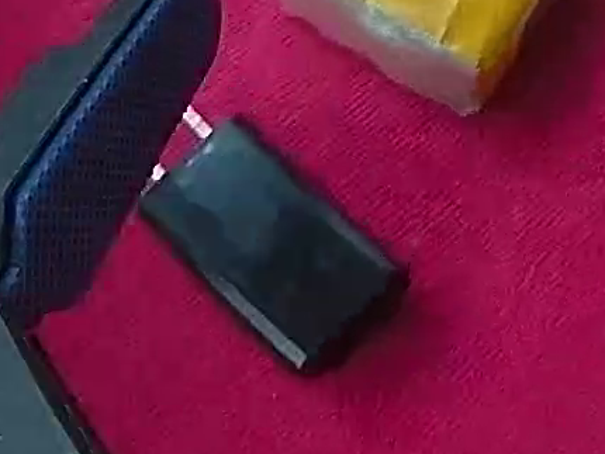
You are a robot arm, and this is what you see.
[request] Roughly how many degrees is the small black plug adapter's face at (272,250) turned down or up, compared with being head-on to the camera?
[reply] 12° up
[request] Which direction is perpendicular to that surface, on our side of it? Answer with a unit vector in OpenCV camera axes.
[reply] x=-0.17, y=-0.23, z=-0.96
